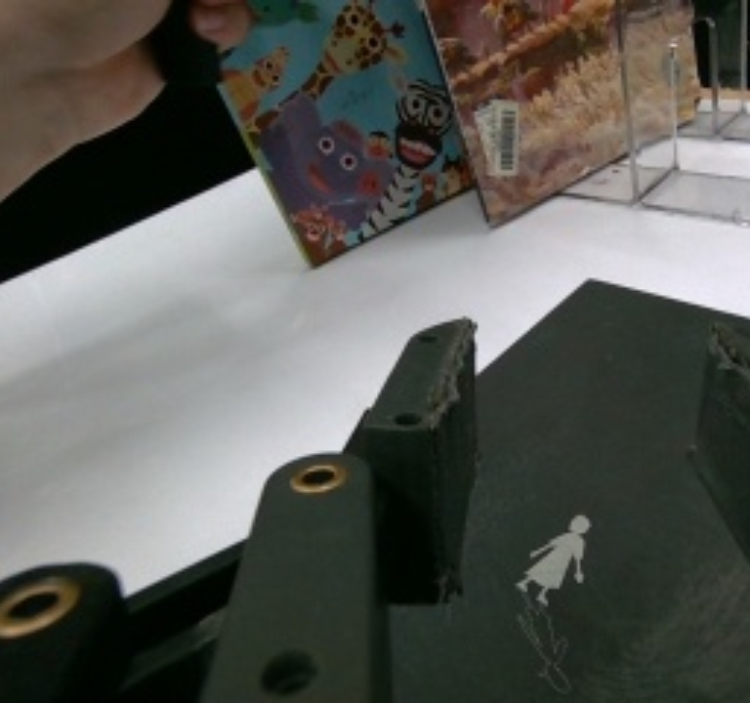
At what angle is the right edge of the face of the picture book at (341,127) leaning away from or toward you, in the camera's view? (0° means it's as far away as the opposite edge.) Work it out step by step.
Normal (right, down, forward): [0.41, 0.29, -0.87]
Result: Away by 21 degrees.
